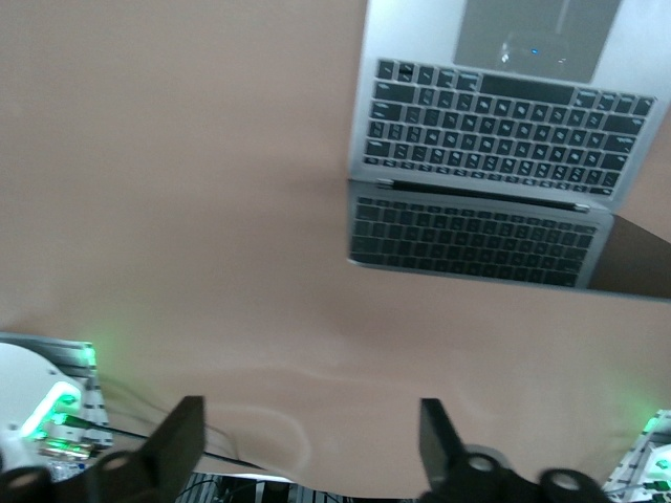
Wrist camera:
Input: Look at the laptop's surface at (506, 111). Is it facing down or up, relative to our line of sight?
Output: Down.
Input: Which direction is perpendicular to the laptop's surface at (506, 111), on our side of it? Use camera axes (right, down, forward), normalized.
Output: x=-0.01, y=0.46, z=-0.89
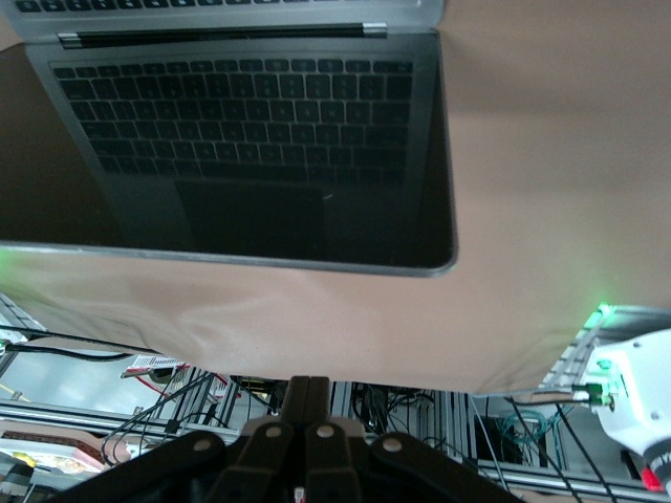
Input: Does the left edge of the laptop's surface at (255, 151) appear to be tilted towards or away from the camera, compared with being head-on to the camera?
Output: Away.
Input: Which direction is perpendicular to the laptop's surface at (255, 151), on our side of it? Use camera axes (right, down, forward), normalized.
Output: x=-0.08, y=-0.69, z=-0.72
